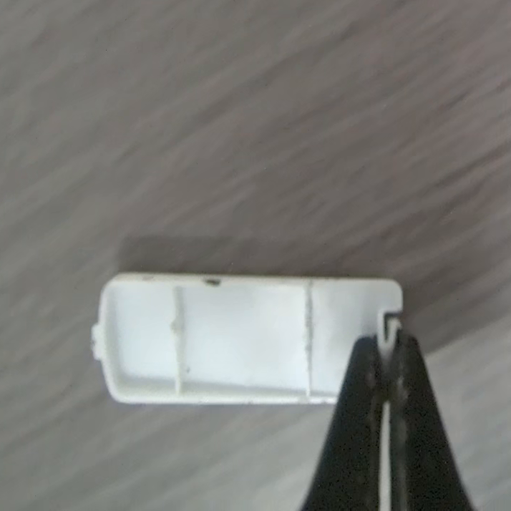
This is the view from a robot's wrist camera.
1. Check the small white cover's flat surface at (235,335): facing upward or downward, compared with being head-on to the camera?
down
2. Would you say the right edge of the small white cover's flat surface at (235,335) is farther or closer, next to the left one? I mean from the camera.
closer
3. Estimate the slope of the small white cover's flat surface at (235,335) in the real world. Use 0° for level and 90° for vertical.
2°
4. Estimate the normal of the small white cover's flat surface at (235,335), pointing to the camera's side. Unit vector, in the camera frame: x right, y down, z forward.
[-0.25, 0.39, -0.88]
